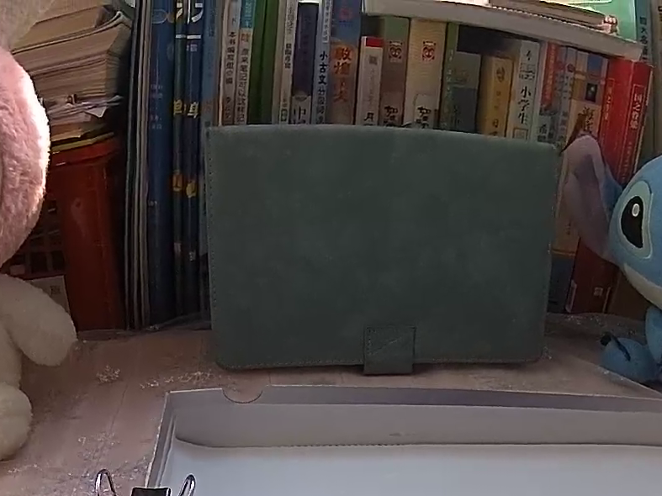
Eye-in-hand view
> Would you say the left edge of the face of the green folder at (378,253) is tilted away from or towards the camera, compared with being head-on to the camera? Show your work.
Normal (right, down, forward): [0.15, 0.09, -0.99]
Result: towards
